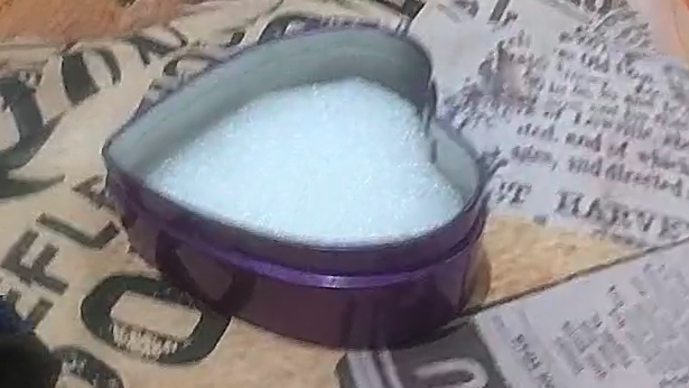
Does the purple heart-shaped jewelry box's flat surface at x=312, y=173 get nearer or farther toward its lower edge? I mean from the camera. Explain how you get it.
Normal (right, down, forward): x=0.01, y=-0.77, z=-0.64
Result: Nearer

